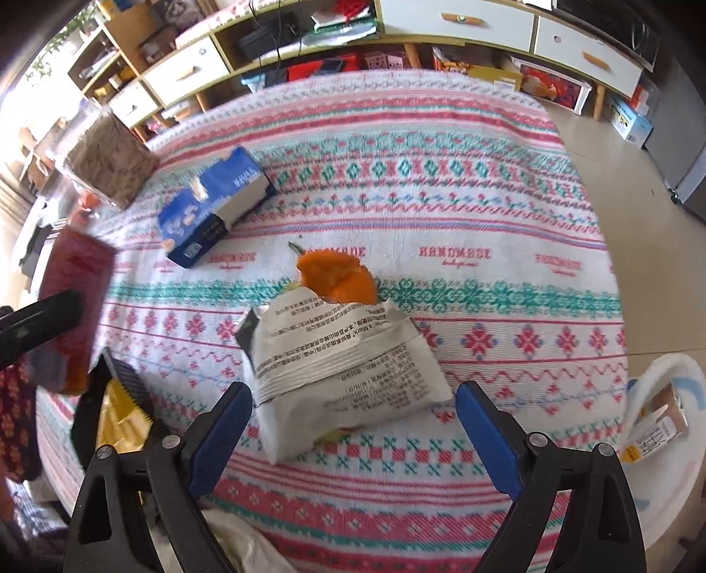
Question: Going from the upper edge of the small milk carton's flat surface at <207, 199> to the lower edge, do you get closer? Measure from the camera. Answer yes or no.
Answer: yes

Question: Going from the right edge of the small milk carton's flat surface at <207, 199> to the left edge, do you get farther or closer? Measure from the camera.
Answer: farther

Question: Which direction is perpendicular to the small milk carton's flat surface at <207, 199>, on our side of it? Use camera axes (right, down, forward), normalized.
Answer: (-0.19, -0.36, -0.91)

